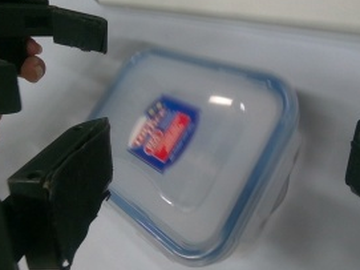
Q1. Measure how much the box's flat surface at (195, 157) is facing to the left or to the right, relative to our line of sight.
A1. 29° left

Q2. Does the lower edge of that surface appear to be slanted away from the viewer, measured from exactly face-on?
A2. no

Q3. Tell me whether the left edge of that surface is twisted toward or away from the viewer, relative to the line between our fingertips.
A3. away

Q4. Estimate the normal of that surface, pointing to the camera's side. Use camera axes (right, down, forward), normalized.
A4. x=-0.50, y=-0.37, z=-0.78

